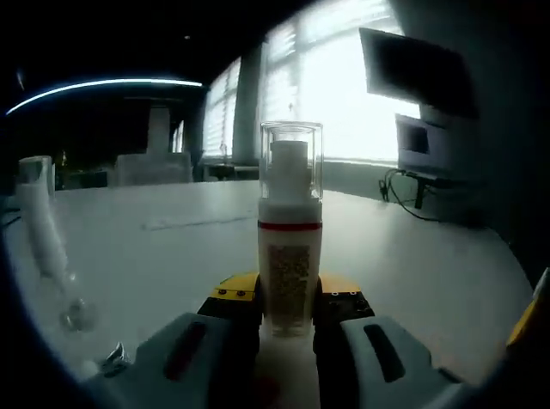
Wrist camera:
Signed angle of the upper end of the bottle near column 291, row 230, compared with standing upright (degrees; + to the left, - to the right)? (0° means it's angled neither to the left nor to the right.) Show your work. Ends: upper column 292, row 121; lower column 288, row 336
Axis, lower to upper (right, down, forward): (0.00, -0.99, -0.15)
Up: (0.04, -0.97, -0.23)
Result: 3
